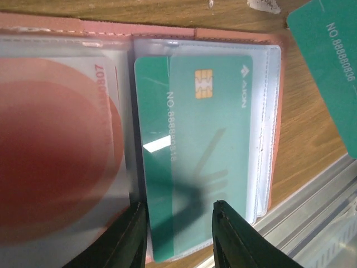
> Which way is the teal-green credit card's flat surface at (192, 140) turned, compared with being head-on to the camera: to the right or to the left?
right
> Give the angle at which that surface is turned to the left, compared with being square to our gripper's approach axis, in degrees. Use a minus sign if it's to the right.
-33
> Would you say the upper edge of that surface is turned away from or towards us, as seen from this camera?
towards
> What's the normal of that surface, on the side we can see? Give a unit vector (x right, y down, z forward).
[0.53, 0.21, -0.82]
